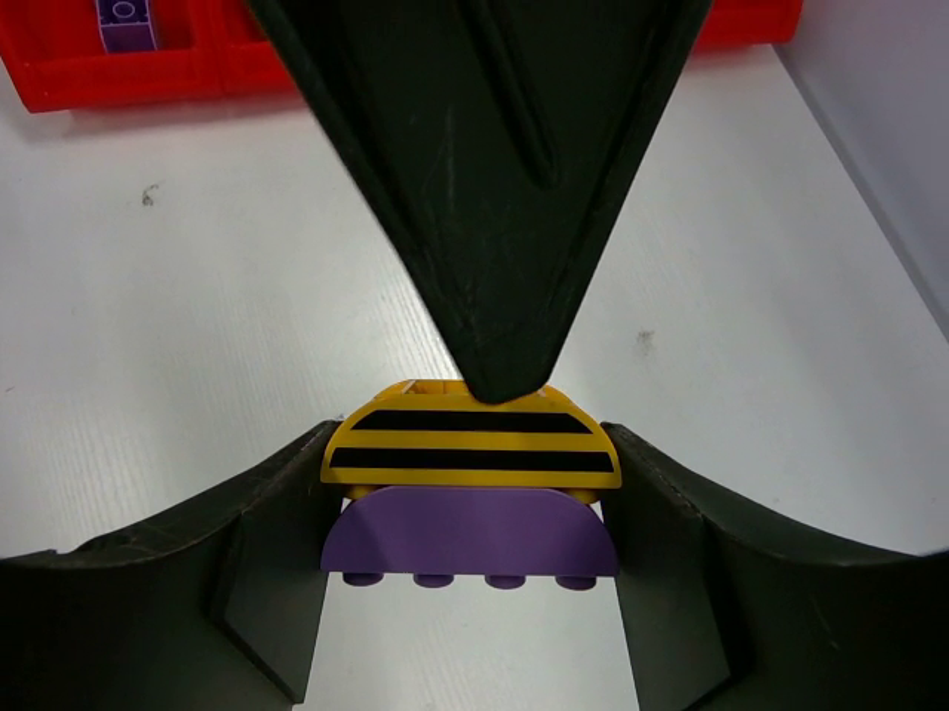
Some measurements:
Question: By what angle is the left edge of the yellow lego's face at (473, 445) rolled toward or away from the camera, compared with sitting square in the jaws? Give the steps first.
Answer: Normal (right, down, forward): [-0.03, -0.11, -0.99]
Line between the fingertips: [1.00, -0.01, -0.01]
Result: 1° away

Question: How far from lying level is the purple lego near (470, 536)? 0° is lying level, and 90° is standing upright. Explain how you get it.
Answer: Ends: right (616, 538); left (324, 534)
Axis, left to right (right, down, forward): [1.00, 0.00, -0.04]
Up: [0.18, -0.31, -0.93]
Result: 13°

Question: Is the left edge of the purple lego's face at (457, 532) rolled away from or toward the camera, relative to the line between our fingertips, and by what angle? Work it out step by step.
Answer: Normal (right, down, forward): [-0.02, 0.12, -0.99]
Line between the fingertips: [1.00, -0.01, -0.01]
Result: 1° away

